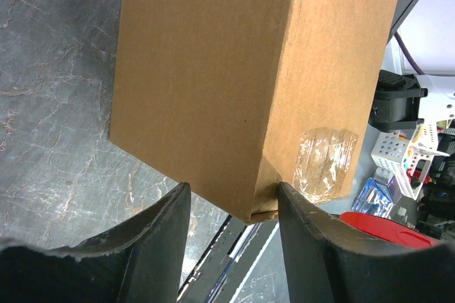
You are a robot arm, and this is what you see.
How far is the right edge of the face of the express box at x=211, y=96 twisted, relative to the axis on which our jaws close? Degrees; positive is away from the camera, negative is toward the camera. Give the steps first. Normal (right, down, forward): (-0.71, 0.04, -0.71)
Line between the fingertips: (1.00, -0.01, -0.03)
Result: -43
